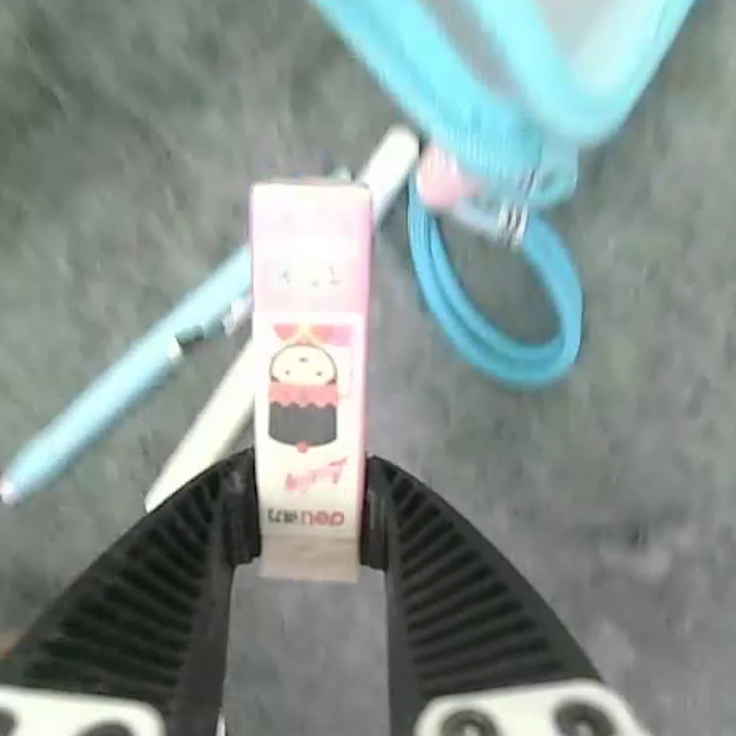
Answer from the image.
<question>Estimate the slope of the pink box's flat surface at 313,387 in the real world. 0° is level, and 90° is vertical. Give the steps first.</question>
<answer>Normal (right, down, forward): (0.02, 0.33, -0.94)
Up: (0.15, 0.17, -0.97)
Result: 12°</answer>
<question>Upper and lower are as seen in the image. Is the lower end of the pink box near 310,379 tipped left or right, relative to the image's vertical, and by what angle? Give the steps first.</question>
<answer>Ends: lower 314,580; upper 305,180
Result: right by 1°</answer>
